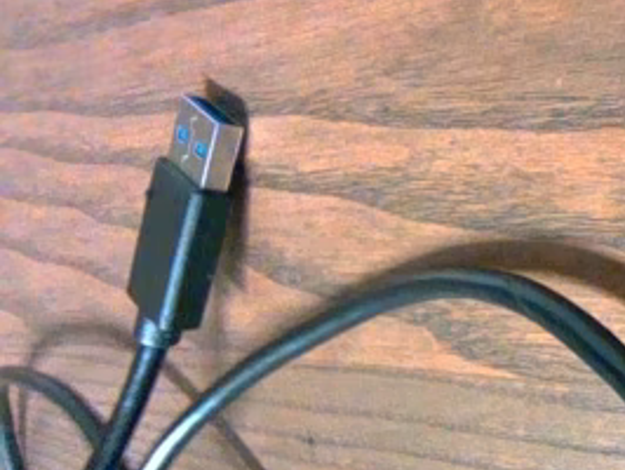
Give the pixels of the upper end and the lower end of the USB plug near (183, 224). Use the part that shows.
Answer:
(209, 101) and (158, 346)
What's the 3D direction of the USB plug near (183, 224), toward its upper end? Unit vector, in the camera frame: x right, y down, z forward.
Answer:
x=0.24, y=-0.88, z=-0.41
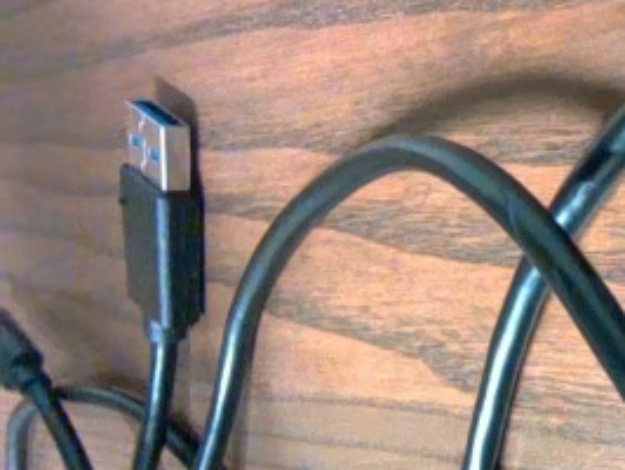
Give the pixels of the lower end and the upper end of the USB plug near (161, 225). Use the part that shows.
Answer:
(172, 341) and (149, 102)
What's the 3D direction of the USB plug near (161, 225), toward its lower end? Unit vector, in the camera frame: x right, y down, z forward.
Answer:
x=-0.03, y=0.96, z=0.29
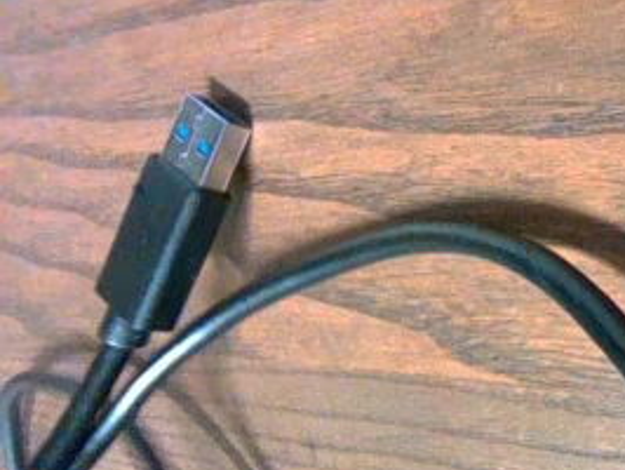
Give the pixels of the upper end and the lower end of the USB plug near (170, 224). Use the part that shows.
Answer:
(216, 104) and (122, 347)
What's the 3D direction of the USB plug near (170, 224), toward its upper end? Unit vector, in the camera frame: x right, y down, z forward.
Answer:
x=0.36, y=-0.80, z=-0.47
